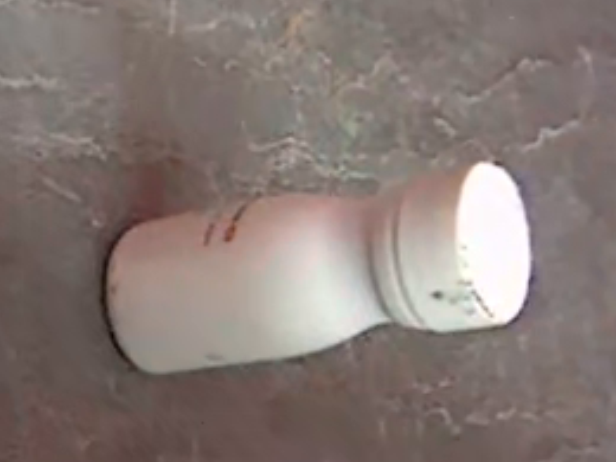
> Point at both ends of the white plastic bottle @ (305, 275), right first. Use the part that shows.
(529, 232) and (108, 313)
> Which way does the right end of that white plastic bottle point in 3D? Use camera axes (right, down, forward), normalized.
(0.90, -0.17, -0.40)
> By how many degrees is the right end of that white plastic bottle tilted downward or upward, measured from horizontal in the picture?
11 degrees up.
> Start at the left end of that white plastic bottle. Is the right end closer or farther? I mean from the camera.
Closer.
